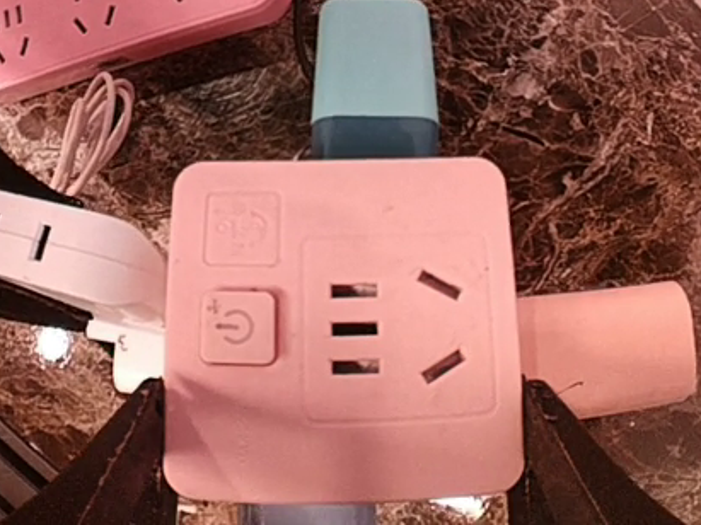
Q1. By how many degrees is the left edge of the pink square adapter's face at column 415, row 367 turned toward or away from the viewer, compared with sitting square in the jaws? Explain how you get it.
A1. Normal (right, down, forward): [0.01, -0.18, -0.98]
Line between the fingertips: [1.00, -0.01, 0.00]
Result: 1 deg toward.

